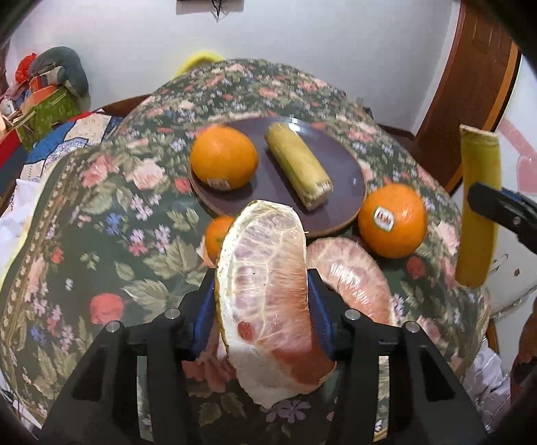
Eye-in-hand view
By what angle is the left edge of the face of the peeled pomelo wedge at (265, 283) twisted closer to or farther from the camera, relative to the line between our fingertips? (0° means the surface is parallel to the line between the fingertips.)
Closer by 11°
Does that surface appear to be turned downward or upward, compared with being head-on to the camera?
Up
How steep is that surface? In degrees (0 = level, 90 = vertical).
8°
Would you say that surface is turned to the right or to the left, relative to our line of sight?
Right
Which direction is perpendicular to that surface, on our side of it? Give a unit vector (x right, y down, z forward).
x=0.22, y=-0.52, z=-0.83
